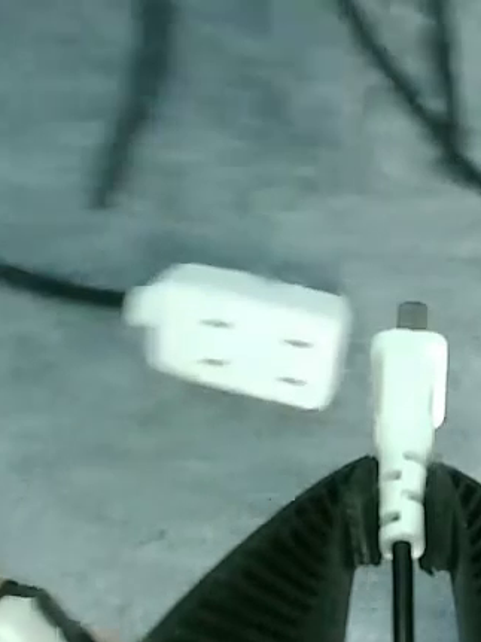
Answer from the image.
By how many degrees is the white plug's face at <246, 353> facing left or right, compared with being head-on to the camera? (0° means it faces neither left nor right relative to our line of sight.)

Left by 17 degrees

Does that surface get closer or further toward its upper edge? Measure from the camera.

Closer

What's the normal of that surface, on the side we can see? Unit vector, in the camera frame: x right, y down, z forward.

x=-0.28, y=0.36, z=-0.89

